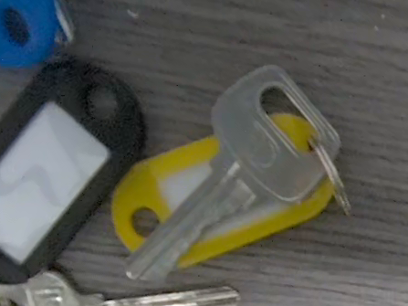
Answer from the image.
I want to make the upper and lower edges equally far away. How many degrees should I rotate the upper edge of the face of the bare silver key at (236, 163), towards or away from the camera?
turn it 4° towards the camera
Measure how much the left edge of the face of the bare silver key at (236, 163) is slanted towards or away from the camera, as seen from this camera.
7° away from the camera
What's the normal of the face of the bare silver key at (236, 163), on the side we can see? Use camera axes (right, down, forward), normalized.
(-0.16, -0.08, -0.98)
